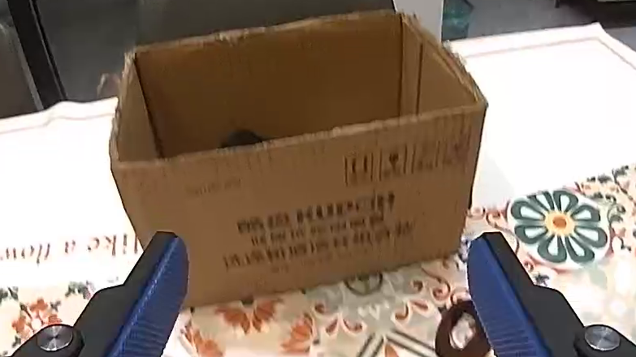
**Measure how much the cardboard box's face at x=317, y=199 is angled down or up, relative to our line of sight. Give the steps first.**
Normal (right, down, forward): x=0.20, y=0.68, z=-0.71
Result: 46 degrees down.

